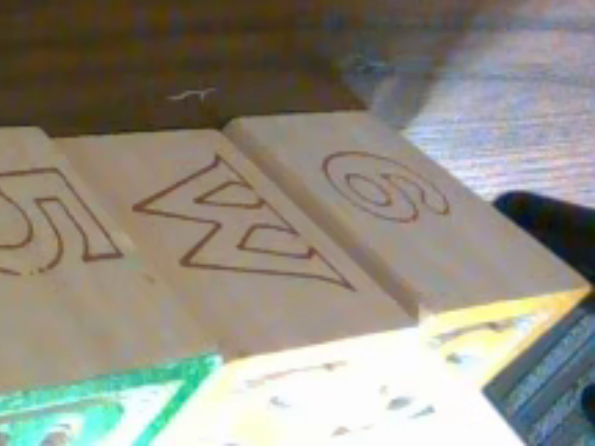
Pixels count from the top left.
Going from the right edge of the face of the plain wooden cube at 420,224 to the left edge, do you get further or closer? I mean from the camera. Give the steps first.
Normal (right, down, forward): x=0.52, y=-0.68, z=-0.52
Result: closer
